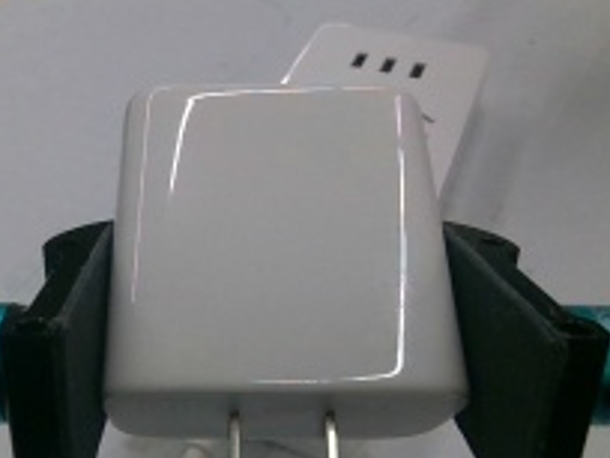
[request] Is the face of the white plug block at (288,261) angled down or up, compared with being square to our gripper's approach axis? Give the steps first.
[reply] Normal (right, down, forward): (0.04, -0.49, -0.87)
Fingers: (-0.13, -0.25, 0.96)
Result: up
